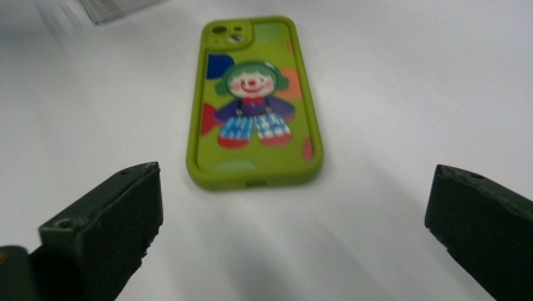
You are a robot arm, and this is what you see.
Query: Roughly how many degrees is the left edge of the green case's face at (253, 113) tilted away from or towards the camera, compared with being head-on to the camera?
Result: 6 degrees away from the camera
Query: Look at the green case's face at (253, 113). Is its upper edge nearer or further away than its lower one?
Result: further away
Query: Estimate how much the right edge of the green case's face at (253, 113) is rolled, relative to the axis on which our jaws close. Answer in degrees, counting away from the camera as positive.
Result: -3
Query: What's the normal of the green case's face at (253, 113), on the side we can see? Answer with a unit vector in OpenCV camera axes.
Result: [-0.04, -0.57, -0.82]
